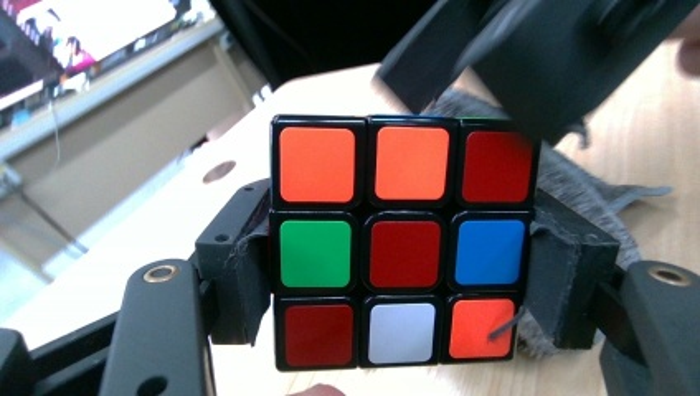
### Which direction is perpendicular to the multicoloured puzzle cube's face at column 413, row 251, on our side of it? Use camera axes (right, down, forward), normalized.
x=0.04, y=0.17, z=-0.99

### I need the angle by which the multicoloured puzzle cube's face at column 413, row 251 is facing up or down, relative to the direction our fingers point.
Up by 9 degrees

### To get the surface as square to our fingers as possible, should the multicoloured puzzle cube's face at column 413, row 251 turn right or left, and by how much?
Turn it left by 2 degrees

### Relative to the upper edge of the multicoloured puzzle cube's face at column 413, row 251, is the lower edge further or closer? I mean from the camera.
Further

